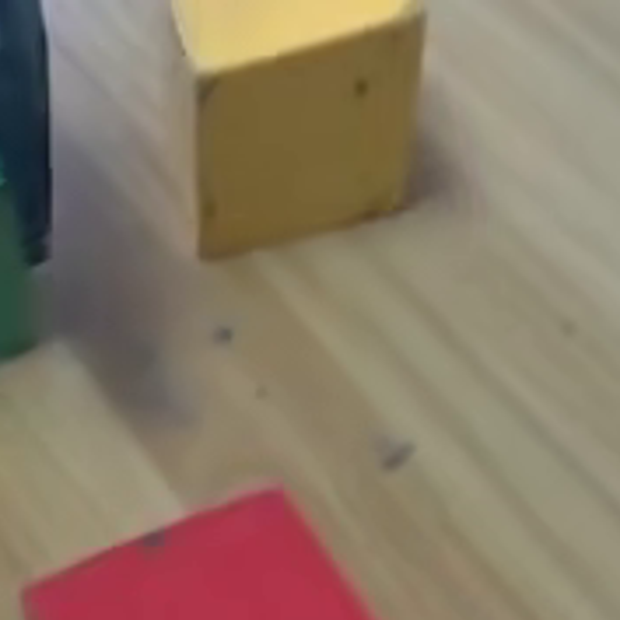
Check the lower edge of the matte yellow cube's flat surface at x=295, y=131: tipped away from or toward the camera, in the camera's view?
Away from the camera
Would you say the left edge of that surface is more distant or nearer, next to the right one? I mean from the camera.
Nearer
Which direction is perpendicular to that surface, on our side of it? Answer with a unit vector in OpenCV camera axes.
(0.25, 0.63, -0.74)
